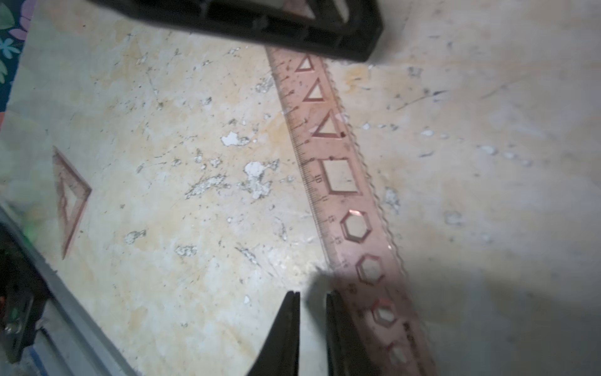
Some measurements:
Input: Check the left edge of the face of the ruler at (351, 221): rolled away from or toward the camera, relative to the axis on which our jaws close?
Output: away from the camera
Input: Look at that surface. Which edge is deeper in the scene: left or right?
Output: the left edge
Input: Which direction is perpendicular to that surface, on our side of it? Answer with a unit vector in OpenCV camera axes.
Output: (-0.42, -0.09, -0.90)
